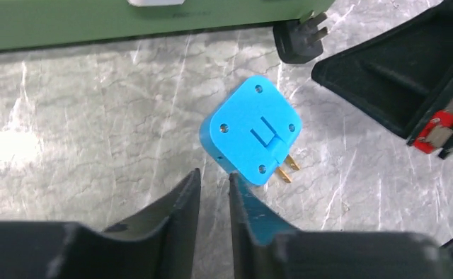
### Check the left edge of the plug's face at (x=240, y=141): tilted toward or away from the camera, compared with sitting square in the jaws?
toward

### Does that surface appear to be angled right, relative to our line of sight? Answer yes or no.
yes

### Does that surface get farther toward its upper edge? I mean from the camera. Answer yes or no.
yes

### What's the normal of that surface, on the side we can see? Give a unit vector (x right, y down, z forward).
(0.47, -0.17, -0.87)

